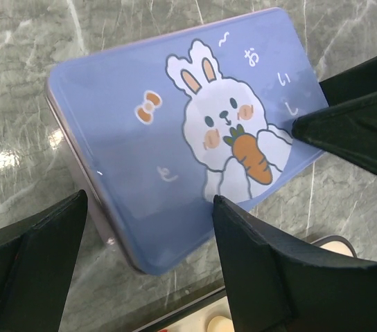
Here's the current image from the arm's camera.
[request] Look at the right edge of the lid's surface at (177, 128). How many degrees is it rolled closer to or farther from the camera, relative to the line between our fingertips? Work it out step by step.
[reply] Normal (right, down, forward): x=0.51, y=-0.10, z=-0.86
Line between the fingertips: x=1.00, y=0.01, z=0.10
Result: Farther from the camera by 25°
